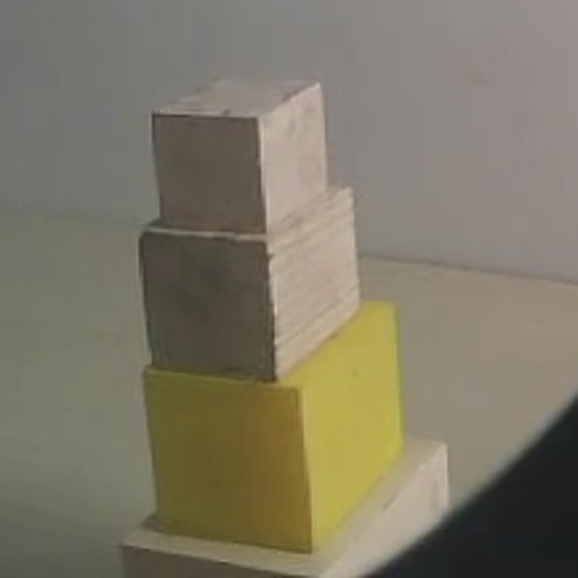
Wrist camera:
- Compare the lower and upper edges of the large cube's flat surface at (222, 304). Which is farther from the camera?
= Lower
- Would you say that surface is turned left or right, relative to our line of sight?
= Left
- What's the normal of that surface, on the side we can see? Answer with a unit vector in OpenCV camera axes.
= [-0.58, 0.41, -0.70]
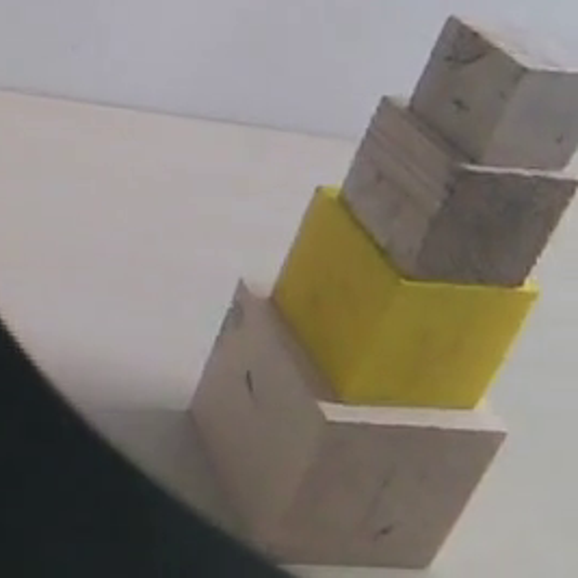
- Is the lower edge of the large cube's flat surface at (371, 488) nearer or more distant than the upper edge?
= More distant
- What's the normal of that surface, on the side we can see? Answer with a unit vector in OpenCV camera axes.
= [0.38, 0.64, -0.67]
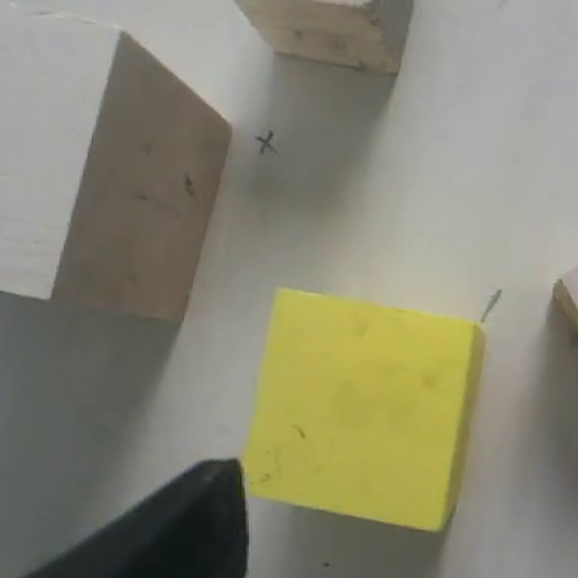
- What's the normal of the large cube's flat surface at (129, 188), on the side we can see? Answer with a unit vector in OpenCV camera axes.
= [0.92, 0.20, -0.32]
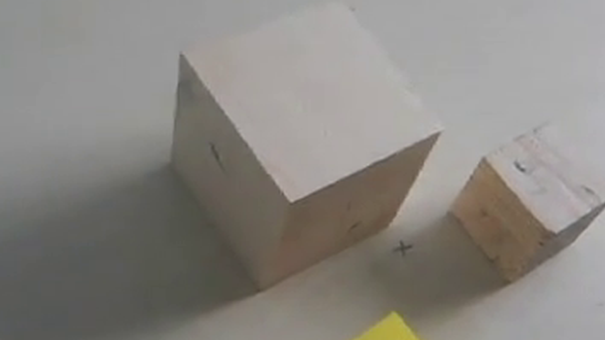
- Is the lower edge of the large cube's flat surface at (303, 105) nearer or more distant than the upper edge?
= Nearer
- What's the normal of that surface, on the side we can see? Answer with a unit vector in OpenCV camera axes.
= [0.18, -0.55, -0.81]
